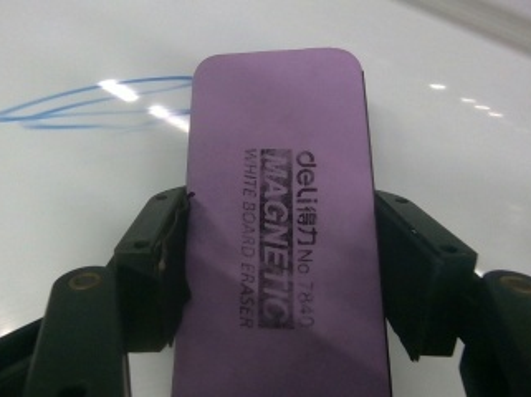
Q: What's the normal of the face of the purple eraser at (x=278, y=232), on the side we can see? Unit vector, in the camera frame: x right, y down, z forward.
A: (-0.04, -0.23, -0.97)
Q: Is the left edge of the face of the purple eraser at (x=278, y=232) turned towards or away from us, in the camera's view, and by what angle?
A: 0 degrees.
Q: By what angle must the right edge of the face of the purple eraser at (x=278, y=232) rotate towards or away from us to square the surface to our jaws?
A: Turn it away from us by 7 degrees.
